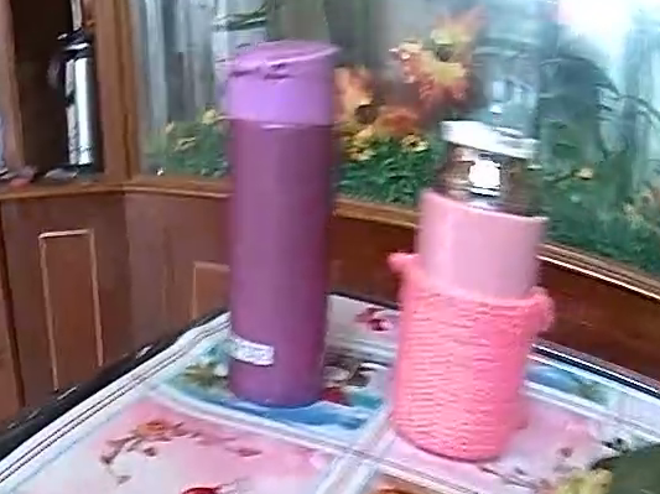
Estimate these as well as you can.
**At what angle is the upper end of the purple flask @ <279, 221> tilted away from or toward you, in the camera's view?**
Toward me by 11°

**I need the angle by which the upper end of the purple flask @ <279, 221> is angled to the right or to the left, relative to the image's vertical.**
To the right by 2°

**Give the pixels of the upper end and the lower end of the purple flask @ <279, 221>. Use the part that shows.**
<279, 38> and <269, 407>

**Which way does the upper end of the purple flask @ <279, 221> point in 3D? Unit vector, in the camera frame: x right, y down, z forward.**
x=0.09, y=-0.97, z=-0.21

